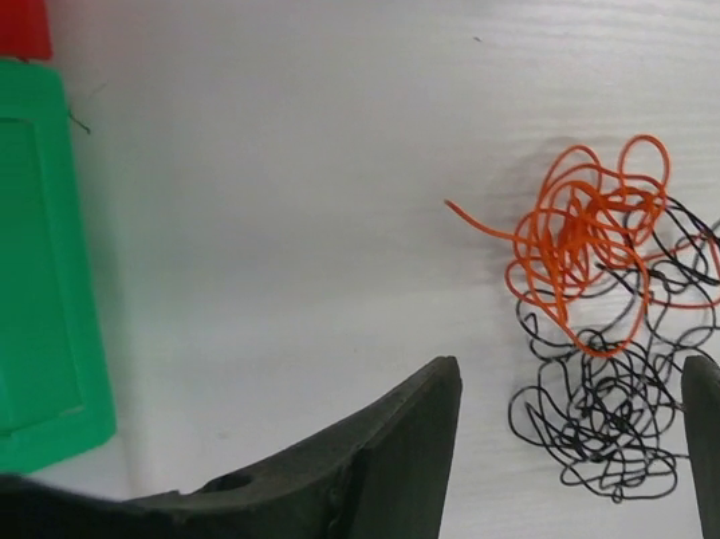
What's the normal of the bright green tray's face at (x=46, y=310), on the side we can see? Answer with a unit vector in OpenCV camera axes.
x=0.51, y=0.14, z=-0.85
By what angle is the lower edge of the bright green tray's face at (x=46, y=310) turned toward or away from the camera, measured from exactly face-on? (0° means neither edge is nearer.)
11 degrees away from the camera.
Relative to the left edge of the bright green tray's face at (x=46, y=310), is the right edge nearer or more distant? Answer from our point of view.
More distant.
